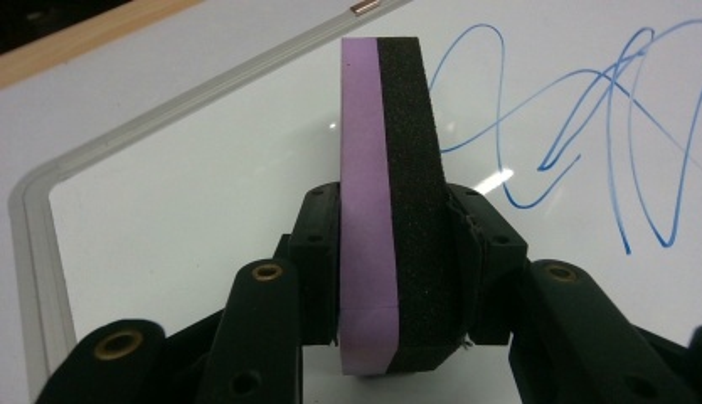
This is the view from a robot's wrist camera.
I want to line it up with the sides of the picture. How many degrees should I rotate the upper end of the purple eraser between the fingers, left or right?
Turn it right by 2 degrees.

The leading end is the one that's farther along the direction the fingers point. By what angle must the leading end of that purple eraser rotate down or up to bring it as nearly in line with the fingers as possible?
Turn it down by 43 degrees.

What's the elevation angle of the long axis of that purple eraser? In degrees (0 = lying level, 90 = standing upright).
2 degrees.

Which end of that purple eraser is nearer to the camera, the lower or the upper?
Lower.

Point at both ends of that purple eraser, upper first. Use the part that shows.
(359, 38) and (371, 374)

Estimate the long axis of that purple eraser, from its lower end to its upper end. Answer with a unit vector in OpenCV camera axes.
x=-0.01, y=-0.87, z=0.49

